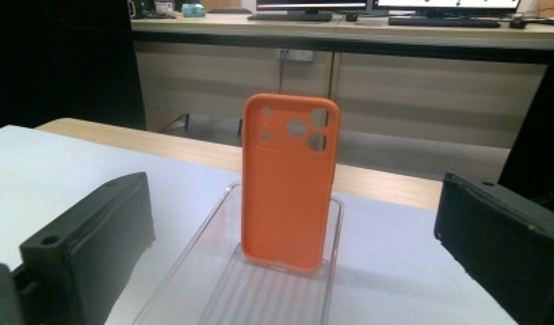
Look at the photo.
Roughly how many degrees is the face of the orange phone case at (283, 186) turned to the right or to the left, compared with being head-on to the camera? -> to the left by 13 degrees
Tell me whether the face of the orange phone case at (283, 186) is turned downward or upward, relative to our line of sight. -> downward
